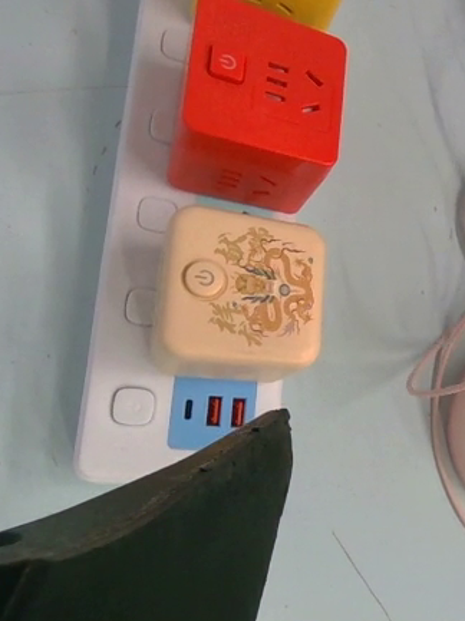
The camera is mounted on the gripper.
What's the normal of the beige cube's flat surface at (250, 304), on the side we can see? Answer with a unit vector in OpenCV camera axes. [0.15, -0.20, -0.97]
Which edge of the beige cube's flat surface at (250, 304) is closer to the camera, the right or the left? Left.
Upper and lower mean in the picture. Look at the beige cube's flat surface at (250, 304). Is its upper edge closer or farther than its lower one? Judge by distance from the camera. Farther.
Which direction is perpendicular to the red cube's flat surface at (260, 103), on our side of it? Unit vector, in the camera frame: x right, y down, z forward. [0.17, -0.18, -0.97]
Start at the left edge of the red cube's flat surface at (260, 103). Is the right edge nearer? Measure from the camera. No.
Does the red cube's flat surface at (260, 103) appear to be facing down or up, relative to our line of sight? Up.
